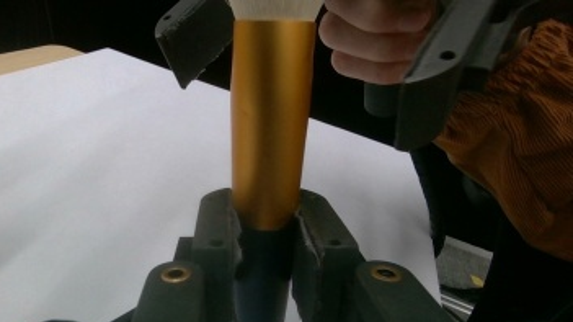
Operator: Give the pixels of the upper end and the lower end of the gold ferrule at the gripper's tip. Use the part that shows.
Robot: (x=279, y=20) and (x=266, y=230)
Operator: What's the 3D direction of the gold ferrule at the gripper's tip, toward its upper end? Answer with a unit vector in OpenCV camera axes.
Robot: (0.07, -0.95, -0.32)
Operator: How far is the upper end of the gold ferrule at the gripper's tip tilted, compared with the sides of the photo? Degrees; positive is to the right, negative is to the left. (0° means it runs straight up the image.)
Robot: 4
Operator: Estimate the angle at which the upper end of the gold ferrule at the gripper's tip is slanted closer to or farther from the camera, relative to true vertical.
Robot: farther by 9°
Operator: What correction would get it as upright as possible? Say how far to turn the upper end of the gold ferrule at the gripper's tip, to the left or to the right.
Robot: turn it right by 14°
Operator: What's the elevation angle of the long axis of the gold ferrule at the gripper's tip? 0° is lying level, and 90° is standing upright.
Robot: 73°
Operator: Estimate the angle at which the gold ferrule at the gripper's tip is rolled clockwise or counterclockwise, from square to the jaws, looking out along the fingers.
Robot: 0°
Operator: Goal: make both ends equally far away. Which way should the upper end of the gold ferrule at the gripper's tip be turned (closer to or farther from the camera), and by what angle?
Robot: turn it farther from the camera by 15°
